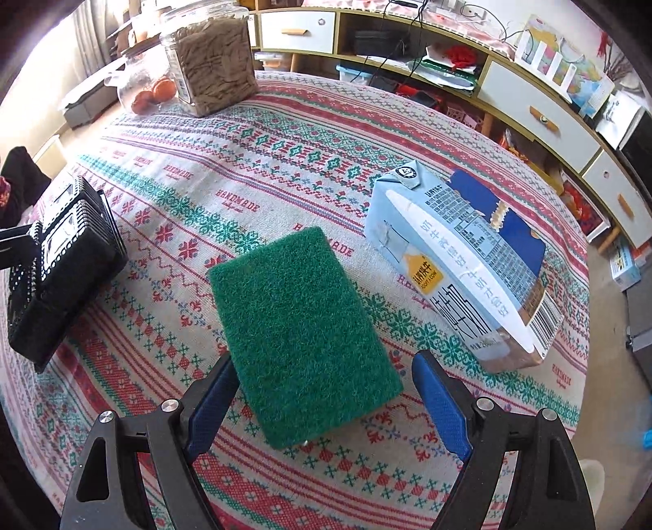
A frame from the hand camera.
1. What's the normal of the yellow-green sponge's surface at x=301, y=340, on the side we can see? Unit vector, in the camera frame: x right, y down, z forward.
(0.04, -0.45, -0.89)
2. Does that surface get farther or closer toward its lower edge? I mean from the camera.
closer
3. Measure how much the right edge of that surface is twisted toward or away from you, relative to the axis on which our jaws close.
2° away
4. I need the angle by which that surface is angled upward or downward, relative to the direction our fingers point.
37° up
